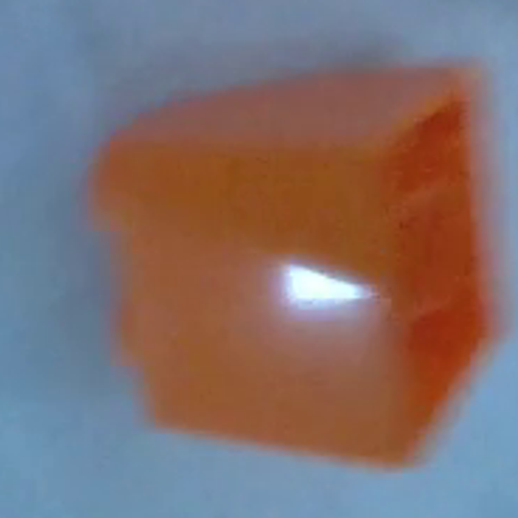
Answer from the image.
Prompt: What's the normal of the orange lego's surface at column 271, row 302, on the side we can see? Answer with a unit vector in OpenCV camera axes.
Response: [-0.39, 0.34, -0.85]

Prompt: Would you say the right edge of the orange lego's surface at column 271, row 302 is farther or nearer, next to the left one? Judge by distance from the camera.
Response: Nearer.

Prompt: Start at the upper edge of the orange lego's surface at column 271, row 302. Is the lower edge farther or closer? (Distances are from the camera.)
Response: Farther.

